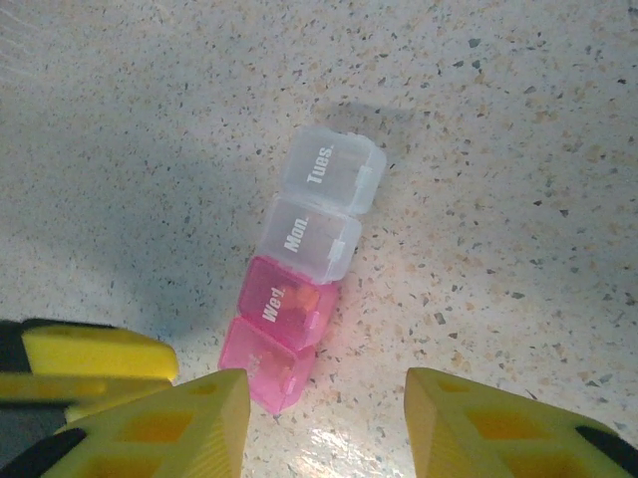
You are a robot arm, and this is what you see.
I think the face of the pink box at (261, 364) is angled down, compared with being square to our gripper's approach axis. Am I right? nope
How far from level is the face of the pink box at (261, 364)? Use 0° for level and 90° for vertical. 0°
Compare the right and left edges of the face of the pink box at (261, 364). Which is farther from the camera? left
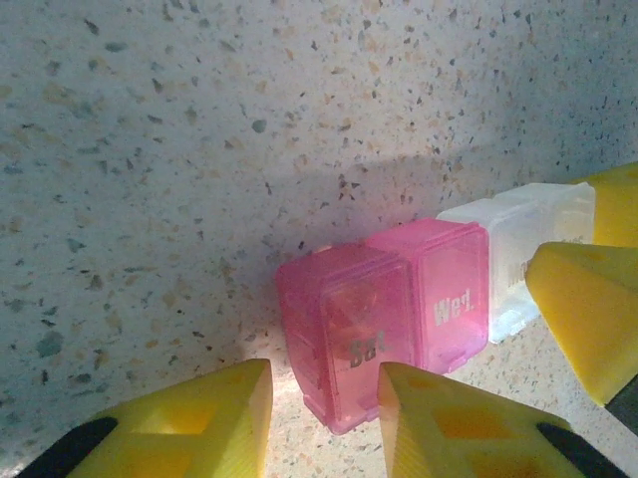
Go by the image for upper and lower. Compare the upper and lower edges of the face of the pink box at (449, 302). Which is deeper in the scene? lower
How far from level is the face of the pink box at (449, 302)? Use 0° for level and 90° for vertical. 1°
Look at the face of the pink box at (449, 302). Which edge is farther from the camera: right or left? right
